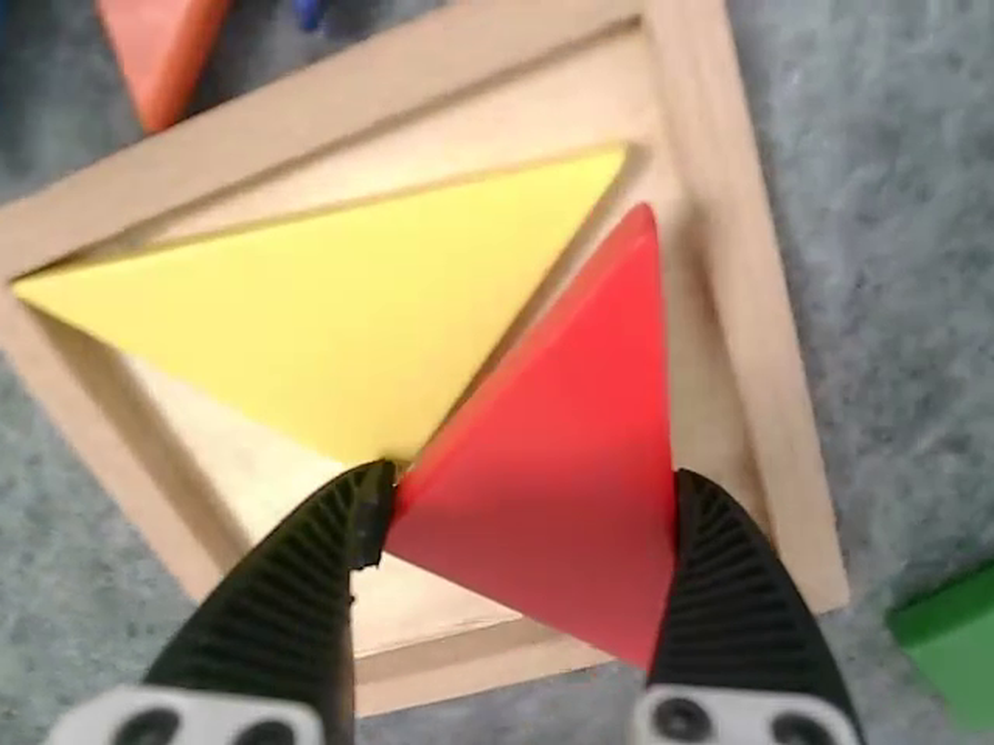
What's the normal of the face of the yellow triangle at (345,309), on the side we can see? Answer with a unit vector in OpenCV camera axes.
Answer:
(-0.03, 0.51, -0.86)
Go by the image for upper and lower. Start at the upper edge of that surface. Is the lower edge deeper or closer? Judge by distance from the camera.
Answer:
Deeper
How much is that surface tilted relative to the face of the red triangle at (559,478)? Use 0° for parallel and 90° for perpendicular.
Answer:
2°
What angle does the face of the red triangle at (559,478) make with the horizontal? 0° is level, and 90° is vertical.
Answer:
6°
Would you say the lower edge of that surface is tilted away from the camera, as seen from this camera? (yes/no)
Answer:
Yes
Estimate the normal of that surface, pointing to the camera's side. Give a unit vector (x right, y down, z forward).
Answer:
(-0.04, 0.53, -0.85)
